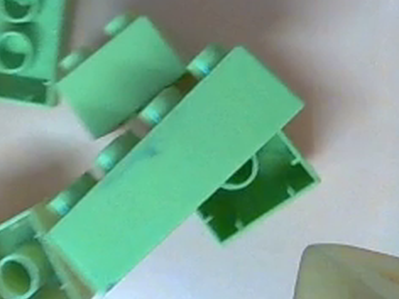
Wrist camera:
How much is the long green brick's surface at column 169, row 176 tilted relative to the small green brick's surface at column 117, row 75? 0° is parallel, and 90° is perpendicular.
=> 3°
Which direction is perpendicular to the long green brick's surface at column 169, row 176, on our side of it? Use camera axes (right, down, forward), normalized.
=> (-0.05, 0.13, -0.99)
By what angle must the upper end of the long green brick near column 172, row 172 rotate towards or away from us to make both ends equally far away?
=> turn it away from us by 11°
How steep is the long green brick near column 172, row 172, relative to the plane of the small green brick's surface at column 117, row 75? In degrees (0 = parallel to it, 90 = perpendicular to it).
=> 1°
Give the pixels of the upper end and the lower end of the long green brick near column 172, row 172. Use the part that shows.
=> column 269, row 70 and column 74, row 273
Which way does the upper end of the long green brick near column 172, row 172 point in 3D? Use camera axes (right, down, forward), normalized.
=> (0.68, -0.72, -0.13)
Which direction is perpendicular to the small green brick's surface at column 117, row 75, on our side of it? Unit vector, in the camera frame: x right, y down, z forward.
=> (-0.09, 0.11, -0.99)
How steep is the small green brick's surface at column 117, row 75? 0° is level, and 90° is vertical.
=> 1°
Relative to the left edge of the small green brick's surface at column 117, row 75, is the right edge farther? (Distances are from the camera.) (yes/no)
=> no
